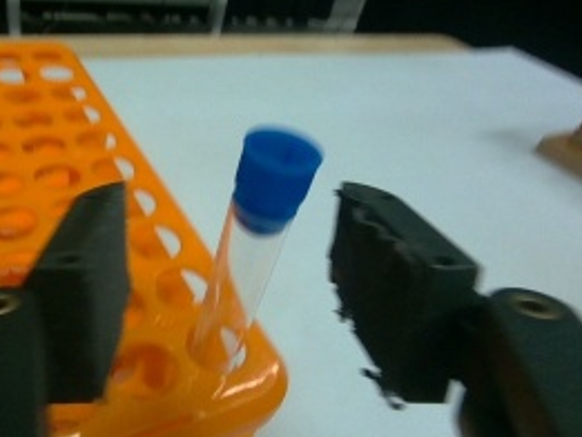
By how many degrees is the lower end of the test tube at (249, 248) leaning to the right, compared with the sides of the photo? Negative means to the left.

-19

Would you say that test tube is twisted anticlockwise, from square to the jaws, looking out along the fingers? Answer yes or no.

no

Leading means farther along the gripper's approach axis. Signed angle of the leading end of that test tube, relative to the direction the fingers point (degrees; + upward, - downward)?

-67

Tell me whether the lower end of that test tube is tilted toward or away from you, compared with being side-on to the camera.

away

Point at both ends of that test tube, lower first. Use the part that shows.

(208, 369) and (288, 130)

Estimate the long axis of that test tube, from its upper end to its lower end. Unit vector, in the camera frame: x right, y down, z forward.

[-0.28, 0.74, 0.61]

